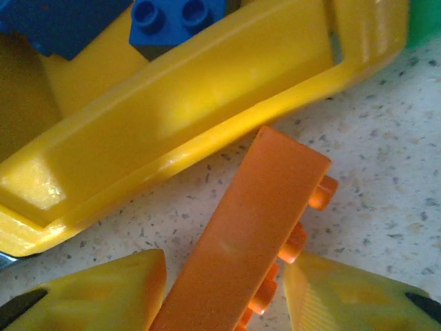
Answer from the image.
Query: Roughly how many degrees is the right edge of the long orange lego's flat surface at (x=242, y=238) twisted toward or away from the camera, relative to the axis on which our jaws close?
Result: Toward the camera by 8°.
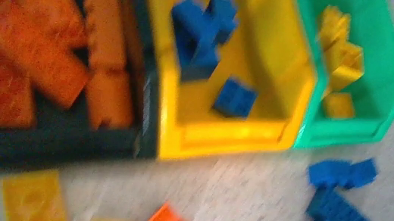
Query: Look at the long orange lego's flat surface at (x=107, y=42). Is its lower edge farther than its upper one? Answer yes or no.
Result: No.
